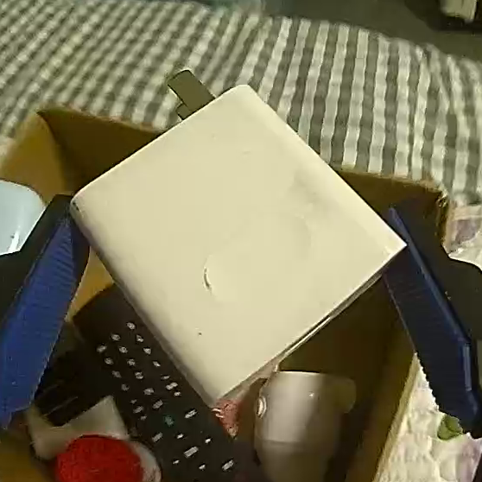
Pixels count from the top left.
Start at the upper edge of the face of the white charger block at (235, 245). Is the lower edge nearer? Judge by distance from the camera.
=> yes
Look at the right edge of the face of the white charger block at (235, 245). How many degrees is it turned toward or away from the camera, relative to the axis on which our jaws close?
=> 2° toward the camera
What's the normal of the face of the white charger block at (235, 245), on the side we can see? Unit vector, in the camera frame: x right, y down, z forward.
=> [-0.03, -0.30, -0.95]
